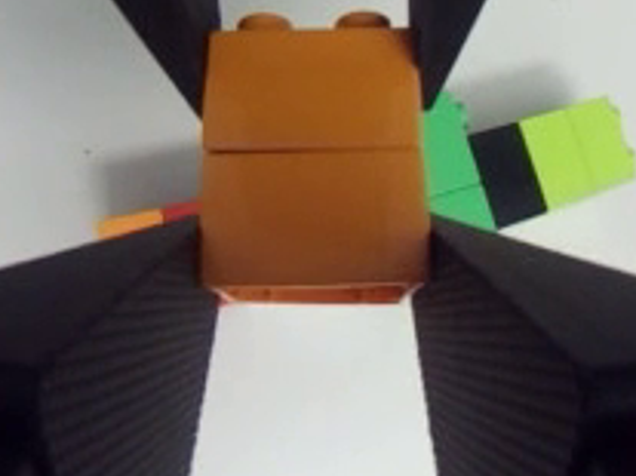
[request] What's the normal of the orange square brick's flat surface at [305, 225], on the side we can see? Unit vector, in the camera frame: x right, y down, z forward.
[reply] (-0.02, -0.10, -0.99)
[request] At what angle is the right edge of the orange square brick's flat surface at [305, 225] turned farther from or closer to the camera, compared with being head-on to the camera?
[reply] closer by 2°
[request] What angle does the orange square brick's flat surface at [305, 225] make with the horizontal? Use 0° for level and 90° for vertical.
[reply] 10°
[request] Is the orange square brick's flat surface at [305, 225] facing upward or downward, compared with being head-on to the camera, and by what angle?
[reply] up by 7°
